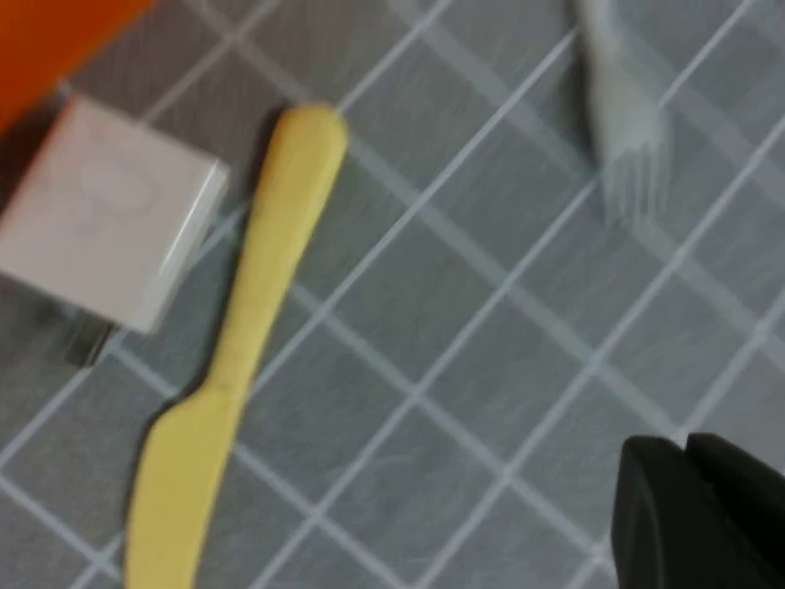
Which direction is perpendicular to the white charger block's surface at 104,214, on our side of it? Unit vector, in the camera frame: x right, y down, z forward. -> (0.27, -0.14, -0.95)
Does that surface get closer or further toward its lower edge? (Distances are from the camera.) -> Closer.
